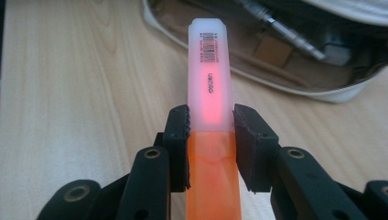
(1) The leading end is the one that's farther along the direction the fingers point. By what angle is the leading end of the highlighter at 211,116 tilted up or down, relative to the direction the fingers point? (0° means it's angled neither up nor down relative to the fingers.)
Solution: 44 deg up
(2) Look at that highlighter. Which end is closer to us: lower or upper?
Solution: the lower end
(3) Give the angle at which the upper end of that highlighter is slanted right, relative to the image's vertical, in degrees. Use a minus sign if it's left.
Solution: -2
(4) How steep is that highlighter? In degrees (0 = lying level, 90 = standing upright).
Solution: 1 deg
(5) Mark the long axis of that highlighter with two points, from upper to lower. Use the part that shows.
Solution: 206,18 and 215,219
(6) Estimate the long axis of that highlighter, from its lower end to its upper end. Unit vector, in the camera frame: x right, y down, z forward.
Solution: (0.00, -0.88, 0.47)
